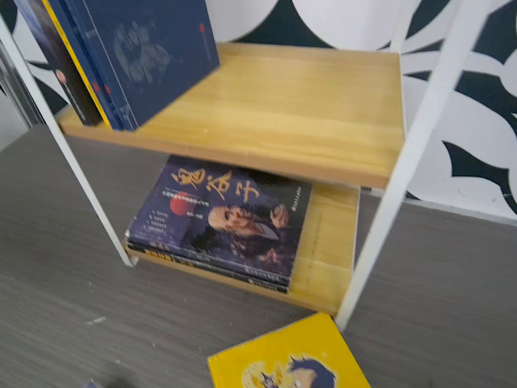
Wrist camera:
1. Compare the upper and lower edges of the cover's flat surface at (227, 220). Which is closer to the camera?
The lower edge.
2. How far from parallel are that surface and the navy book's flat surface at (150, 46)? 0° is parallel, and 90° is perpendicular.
77°.
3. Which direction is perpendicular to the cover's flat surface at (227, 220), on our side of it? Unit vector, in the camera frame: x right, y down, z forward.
(0.00, -0.71, -0.71)
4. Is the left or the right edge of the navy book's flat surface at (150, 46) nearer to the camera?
The left edge.
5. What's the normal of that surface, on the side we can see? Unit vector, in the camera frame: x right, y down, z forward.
(0.85, 0.19, -0.50)
